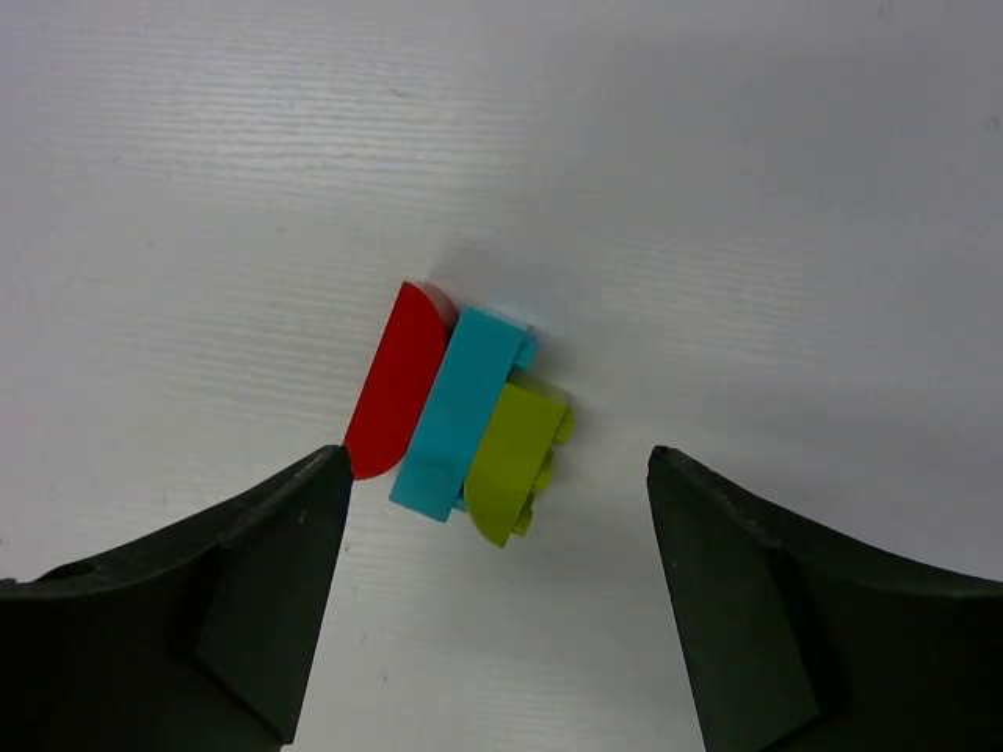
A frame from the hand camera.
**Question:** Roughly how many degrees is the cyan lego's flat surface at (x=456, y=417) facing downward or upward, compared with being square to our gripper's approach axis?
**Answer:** up by 41 deg

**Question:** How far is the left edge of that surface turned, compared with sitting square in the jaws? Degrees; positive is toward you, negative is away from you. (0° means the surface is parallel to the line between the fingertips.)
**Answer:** -2

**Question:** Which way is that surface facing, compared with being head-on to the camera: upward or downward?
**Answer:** down

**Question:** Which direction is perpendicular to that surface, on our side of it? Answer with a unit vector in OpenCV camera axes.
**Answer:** (-0.05, 0.15, -0.99)

